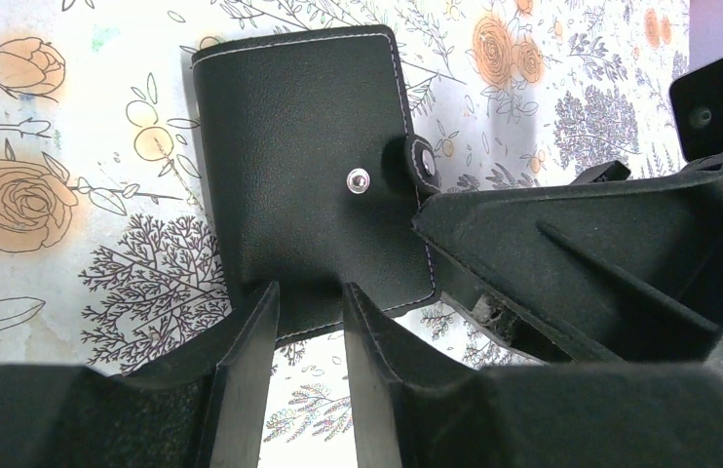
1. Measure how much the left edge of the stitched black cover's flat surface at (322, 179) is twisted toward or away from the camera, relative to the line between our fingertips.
toward by 15°
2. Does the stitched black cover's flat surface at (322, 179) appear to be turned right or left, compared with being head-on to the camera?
right
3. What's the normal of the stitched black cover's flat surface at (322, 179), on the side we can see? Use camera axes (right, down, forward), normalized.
(0.36, 0.03, -0.93)
